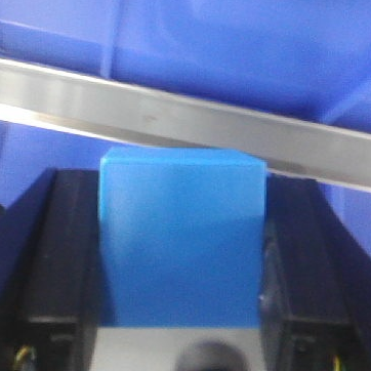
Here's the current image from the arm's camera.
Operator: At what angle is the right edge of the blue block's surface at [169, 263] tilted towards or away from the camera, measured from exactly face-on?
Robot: 1° away
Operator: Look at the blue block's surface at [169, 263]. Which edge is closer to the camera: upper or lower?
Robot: upper
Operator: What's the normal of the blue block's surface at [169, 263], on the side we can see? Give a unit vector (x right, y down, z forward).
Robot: x=0.05, y=0.37, z=-0.93
